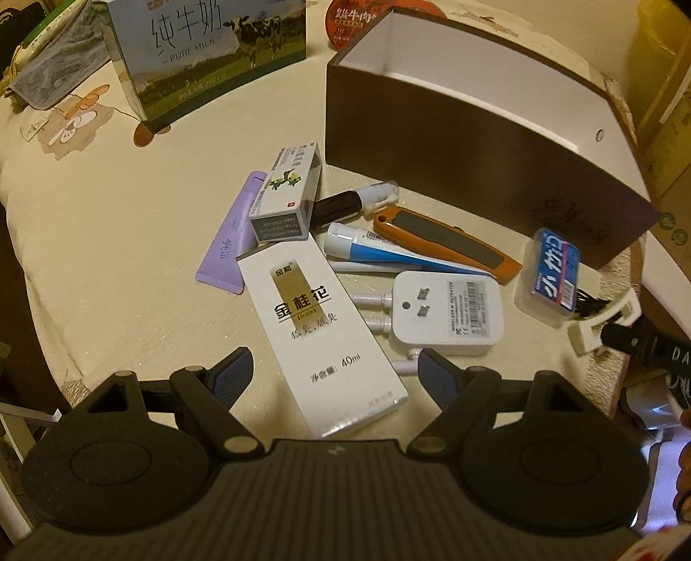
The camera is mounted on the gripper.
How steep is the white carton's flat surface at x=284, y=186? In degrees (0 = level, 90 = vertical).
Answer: 24 degrees
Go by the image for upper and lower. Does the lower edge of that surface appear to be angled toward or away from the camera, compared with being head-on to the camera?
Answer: toward
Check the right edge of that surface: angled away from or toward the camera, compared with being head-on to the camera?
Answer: toward
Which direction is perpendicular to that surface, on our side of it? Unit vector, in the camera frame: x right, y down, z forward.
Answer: (-0.17, -0.69, -0.70)
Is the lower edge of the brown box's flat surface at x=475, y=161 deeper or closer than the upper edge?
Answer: deeper
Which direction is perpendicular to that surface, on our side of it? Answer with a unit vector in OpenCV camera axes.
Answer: (-0.34, 0.85, -0.40)
